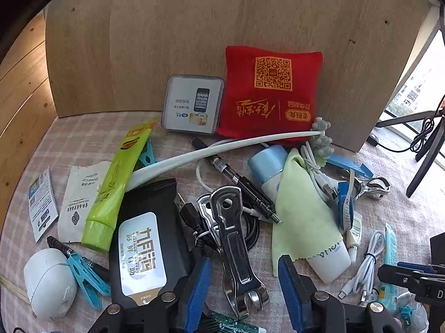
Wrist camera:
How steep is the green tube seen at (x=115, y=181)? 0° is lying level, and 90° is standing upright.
7°

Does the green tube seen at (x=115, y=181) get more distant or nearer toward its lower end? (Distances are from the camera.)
nearer

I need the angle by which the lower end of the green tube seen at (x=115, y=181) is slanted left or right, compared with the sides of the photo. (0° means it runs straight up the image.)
22° left

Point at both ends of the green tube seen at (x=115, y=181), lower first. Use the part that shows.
(x=94, y=250) and (x=147, y=116)

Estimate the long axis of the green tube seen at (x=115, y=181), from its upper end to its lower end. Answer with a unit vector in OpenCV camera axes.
x=-0.01, y=0.72, z=-0.70

